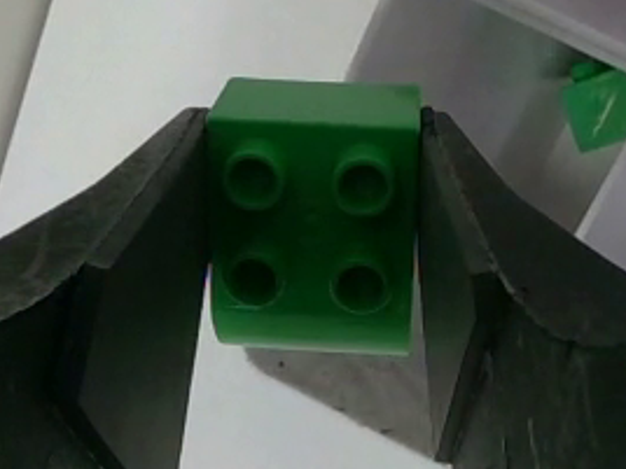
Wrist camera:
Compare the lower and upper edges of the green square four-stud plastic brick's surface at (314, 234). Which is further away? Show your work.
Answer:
Normal (right, down, forward): [-0.10, 0.40, -0.91]
Result: lower
